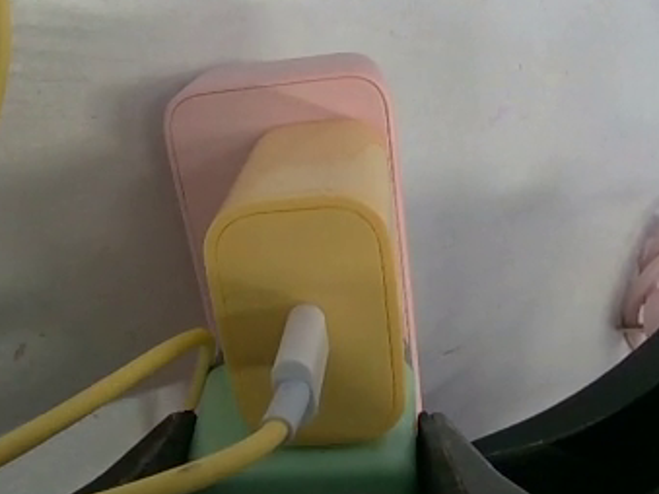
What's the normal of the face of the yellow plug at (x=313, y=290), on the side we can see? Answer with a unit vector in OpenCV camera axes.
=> x=-0.06, y=0.33, z=-0.94
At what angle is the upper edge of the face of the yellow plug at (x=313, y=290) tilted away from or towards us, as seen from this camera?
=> 23° towards
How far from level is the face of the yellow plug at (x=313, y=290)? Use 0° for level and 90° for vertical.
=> 50°
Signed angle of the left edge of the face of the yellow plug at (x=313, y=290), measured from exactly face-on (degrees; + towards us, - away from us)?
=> -5
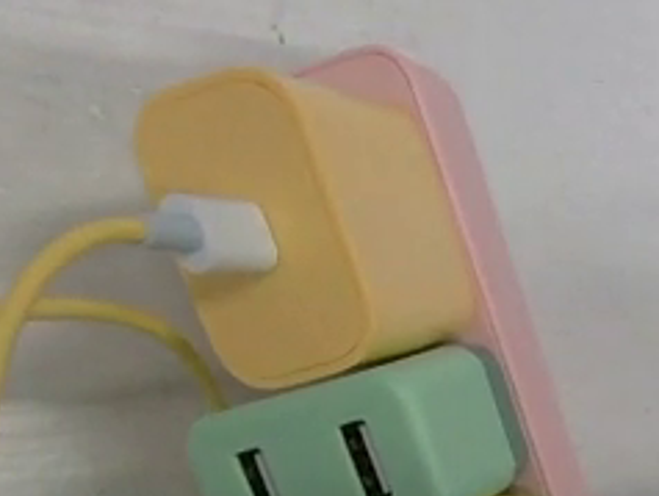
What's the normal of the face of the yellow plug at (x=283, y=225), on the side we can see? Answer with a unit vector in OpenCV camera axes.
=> x=-0.36, y=-0.05, z=-0.93
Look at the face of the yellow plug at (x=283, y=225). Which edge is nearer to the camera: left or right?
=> Right
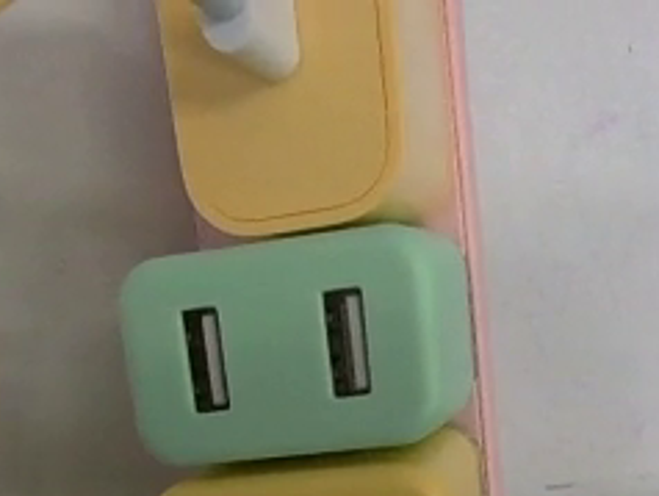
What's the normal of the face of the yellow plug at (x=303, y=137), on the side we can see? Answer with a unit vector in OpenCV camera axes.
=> x=-0.22, y=-0.08, z=-0.97
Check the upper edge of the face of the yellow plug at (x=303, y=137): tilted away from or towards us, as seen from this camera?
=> Away
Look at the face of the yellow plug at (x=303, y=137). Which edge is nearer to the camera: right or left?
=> Right
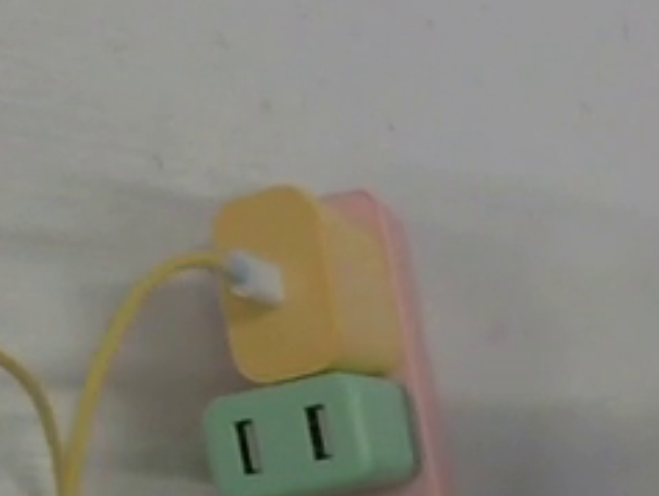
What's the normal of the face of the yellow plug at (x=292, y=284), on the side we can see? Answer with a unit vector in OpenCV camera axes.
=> x=-0.30, y=-0.14, z=-0.94
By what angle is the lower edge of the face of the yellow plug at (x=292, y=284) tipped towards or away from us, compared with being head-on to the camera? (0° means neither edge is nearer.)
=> 7° towards
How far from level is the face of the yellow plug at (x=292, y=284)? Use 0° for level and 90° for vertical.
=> 48°
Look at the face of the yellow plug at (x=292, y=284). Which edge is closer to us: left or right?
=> Right
